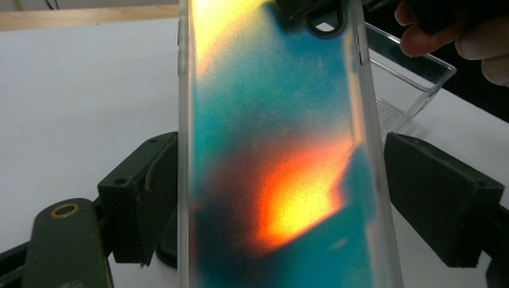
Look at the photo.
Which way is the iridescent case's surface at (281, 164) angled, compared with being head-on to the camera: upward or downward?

Up

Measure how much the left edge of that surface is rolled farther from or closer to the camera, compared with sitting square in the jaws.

3 degrees farther

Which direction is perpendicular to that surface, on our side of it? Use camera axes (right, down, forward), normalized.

[-0.06, -0.23, -0.97]

